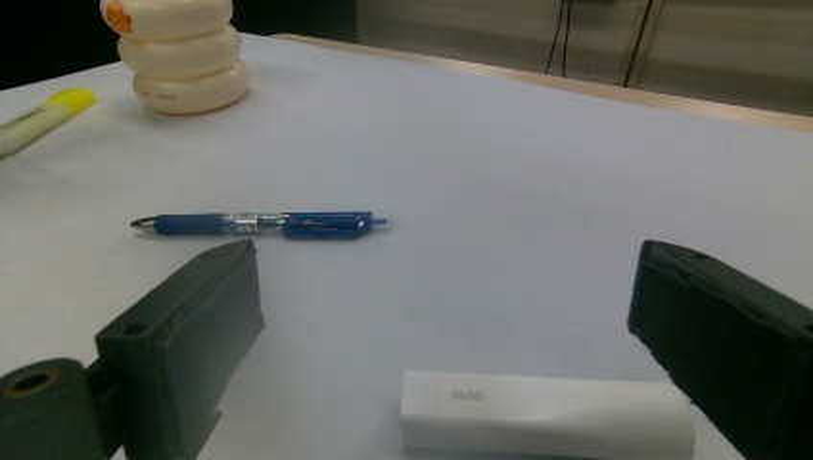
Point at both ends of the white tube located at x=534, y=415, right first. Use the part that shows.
x=690, y=416 and x=401, y=413

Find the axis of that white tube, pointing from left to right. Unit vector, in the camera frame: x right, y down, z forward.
[0.99, -0.04, -0.12]

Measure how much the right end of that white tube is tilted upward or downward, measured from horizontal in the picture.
0 deg

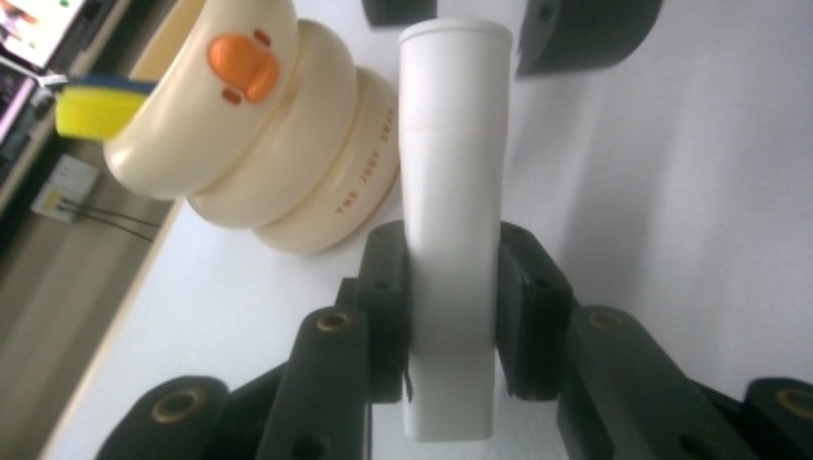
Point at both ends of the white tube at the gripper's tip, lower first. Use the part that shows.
x=454, y=442 and x=452, y=19

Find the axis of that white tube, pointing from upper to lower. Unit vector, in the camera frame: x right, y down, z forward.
[0.02, 0.99, 0.11]

